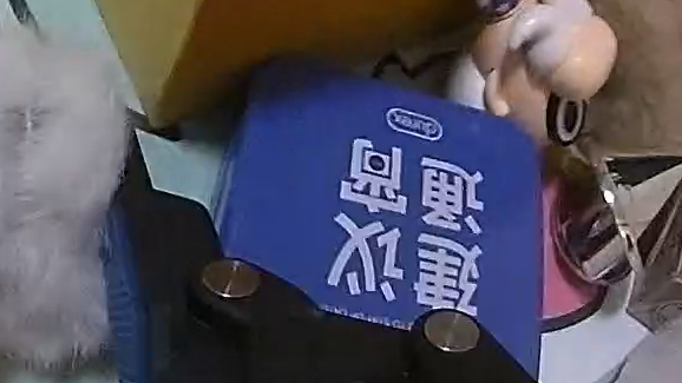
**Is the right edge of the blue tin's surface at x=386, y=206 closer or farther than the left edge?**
Farther

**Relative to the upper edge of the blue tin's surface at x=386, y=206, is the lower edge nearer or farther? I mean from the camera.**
Nearer

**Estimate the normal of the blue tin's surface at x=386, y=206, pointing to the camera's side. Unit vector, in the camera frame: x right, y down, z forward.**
x=0.40, y=-0.41, z=-0.82

